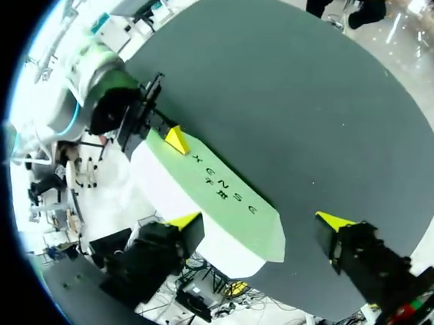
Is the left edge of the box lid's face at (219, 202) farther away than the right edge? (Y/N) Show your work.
Normal (right, down, forward): x=0.56, y=-0.75, z=-0.35
Result: N
